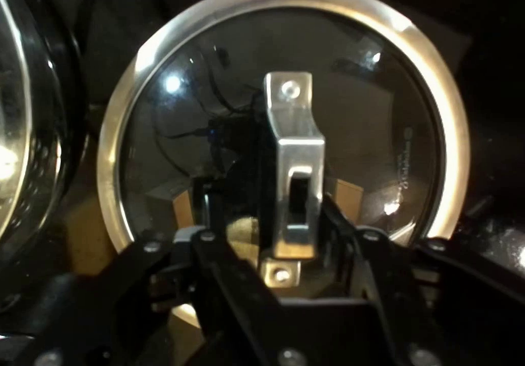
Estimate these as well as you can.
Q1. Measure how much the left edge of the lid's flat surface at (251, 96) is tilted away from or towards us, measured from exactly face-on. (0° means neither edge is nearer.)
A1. towards by 7°

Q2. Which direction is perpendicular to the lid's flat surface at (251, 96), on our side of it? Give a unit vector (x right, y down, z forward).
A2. x=0.16, y=0.24, z=-0.96

